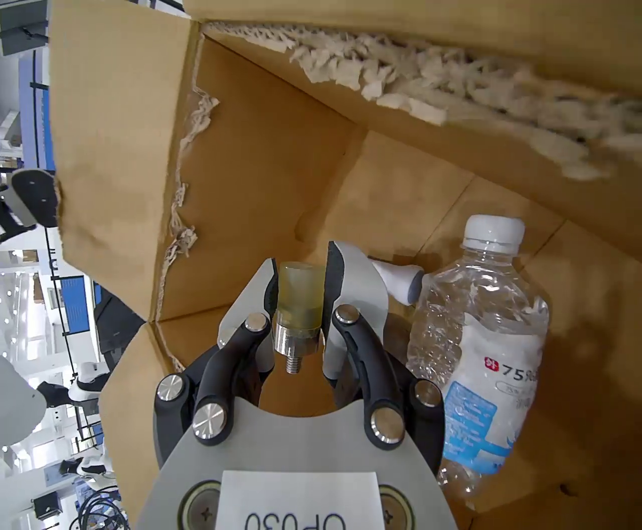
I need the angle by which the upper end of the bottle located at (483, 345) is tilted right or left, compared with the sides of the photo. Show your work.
Ends: upper (486, 214); lower (467, 501)
Result: right by 4°
